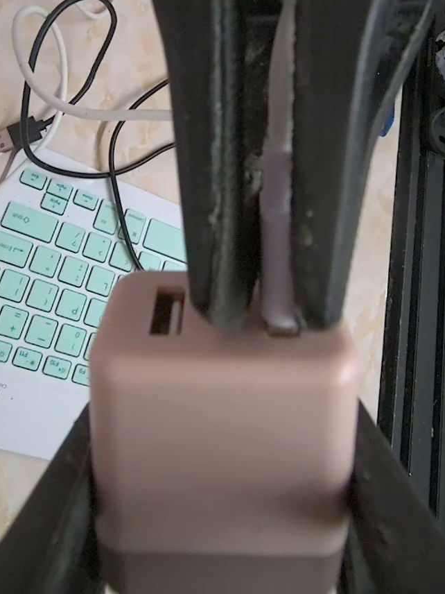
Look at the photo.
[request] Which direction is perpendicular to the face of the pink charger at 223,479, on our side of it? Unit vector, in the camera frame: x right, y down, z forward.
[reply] [0.01, 0.51, -0.86]
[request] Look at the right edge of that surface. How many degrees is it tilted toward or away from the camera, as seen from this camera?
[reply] away from the camera by 1°
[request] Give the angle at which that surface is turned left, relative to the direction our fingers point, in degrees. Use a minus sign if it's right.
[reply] 0
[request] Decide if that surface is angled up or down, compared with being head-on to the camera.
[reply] down
